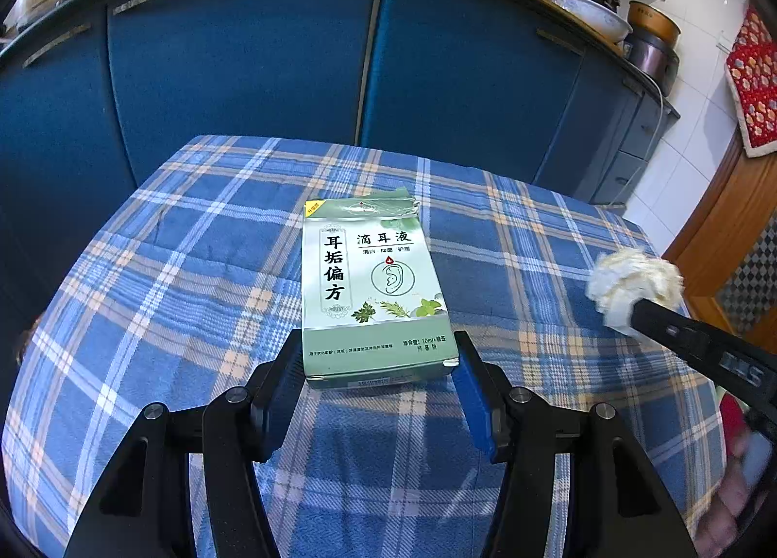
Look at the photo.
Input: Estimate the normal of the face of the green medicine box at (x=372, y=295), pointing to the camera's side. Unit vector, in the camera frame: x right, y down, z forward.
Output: [0.07, -0.55, -0.83]
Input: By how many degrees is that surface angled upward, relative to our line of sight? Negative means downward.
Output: 30
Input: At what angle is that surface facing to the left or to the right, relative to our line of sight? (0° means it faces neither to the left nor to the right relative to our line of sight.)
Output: Right by 2 degrees
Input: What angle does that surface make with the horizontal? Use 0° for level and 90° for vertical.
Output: 7 degrees
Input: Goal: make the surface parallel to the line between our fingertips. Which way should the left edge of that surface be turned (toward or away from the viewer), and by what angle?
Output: Turn it away from the viewer by 2 degrees
